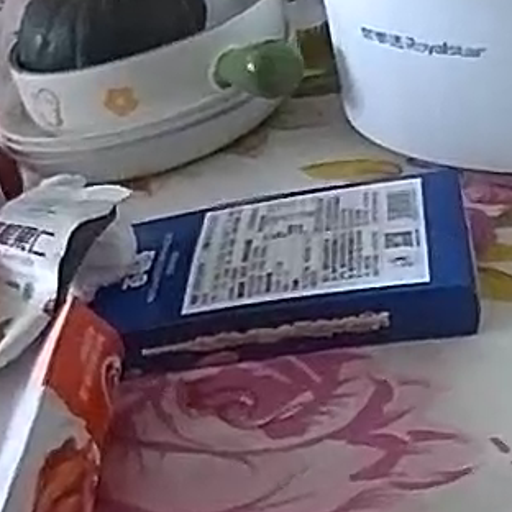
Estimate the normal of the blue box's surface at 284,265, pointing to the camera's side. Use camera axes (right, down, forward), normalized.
(-0.21, -0.83, -0.52)
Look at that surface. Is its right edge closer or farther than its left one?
closer
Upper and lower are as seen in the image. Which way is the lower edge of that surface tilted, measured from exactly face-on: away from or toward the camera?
toward
